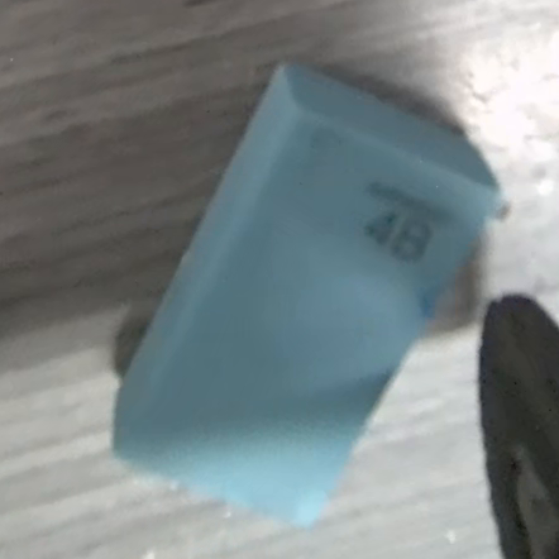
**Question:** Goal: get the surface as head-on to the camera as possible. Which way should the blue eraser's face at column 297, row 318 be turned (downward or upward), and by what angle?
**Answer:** turn it 38 deg up

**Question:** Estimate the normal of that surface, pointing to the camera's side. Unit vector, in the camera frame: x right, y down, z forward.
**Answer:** (0.07, 0.58, -0.81)

